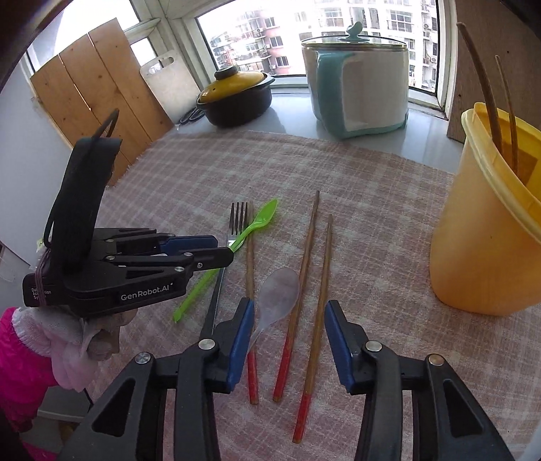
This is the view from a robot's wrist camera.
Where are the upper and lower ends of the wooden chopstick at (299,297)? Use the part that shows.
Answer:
(318,190) and (276,401)
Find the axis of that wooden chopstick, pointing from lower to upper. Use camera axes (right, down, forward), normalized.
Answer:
x=0.24, y=-0.83, z=0.50
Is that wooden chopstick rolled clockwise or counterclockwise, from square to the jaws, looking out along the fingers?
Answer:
Clockwise
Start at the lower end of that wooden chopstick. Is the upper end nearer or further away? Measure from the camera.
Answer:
Further away
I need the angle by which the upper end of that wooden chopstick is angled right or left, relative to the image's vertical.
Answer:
Right by 11°
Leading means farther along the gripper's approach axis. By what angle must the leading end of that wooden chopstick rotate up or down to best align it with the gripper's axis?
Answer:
Turn it down by 48°
